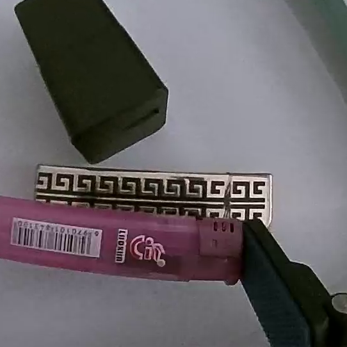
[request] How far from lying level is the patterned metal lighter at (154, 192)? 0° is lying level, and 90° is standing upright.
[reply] 1°
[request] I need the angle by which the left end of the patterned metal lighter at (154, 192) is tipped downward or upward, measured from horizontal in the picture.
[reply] 4° up
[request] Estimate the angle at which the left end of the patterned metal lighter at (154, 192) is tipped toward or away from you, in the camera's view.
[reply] 1° toward
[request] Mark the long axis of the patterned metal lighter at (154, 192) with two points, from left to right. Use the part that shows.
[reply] (34, 180) and (273, 199)
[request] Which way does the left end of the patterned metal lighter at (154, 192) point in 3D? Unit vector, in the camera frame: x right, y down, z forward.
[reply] x=-0.99, y=-0.08, z=-0.07
